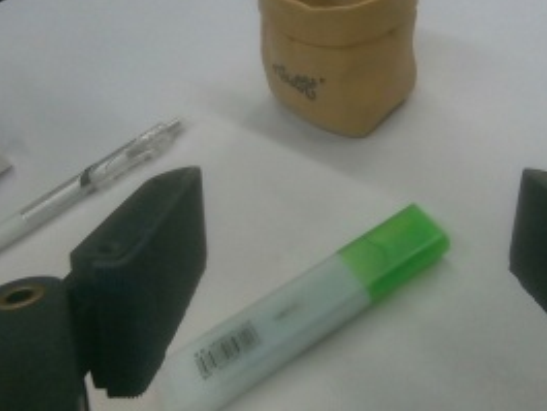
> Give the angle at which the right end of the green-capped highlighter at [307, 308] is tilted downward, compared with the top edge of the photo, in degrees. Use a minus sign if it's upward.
-33
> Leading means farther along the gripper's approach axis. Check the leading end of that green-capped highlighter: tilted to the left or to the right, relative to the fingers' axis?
To the right.
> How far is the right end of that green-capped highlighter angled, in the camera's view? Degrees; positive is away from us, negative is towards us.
6
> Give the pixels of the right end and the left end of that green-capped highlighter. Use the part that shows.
[437, 222] and [161, 403]
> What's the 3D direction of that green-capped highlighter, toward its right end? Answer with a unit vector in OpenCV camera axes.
[0.86, -0.49, 0.13]
